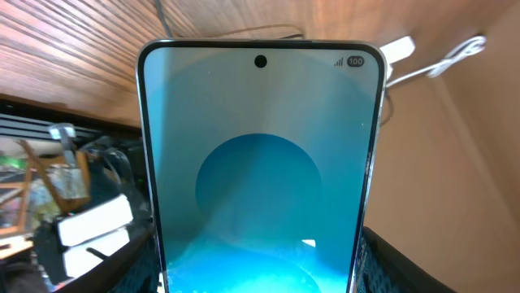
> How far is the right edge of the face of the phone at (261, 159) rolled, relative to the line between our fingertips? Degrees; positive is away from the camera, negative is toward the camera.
-1
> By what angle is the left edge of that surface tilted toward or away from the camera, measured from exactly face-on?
1 degree away from the camera
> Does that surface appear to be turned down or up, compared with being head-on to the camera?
Down
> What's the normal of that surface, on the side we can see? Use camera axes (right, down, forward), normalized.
(-0.03, 0.25, -0.97)
